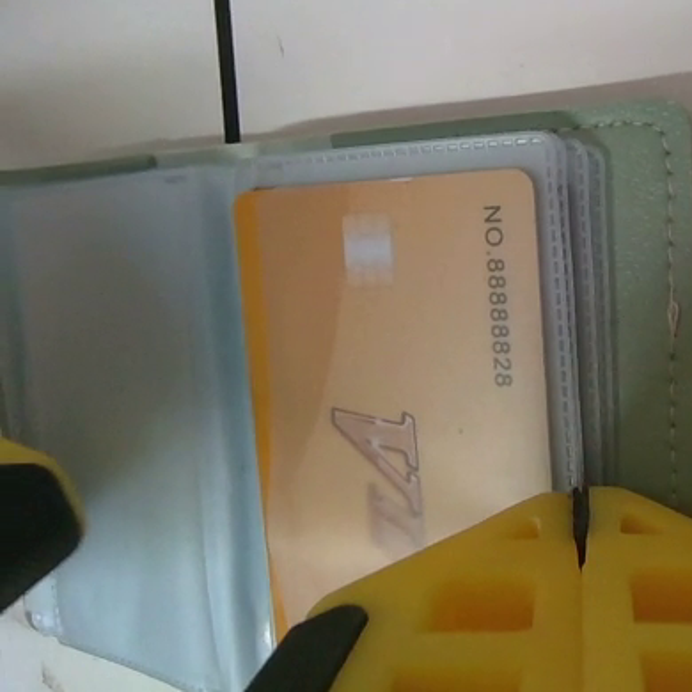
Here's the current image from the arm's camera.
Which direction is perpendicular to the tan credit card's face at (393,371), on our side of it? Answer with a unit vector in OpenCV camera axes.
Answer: x=-0.66, y=0.17, z=-0.73
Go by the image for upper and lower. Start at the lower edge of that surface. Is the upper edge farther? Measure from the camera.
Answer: no
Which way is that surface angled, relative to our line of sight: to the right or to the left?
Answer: left
